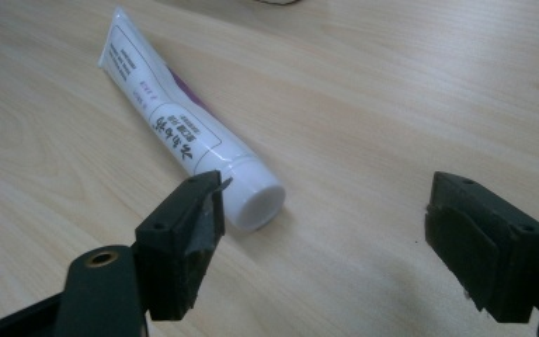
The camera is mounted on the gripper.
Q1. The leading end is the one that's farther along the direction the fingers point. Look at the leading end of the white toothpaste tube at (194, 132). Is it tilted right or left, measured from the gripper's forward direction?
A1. Left

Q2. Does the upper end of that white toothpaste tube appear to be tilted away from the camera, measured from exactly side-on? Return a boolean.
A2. True

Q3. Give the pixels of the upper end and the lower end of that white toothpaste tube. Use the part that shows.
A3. (92, 25) and (274, 216)

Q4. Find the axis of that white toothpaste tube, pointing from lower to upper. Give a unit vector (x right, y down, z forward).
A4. x=-0.61, y=-0.58, z=0.54

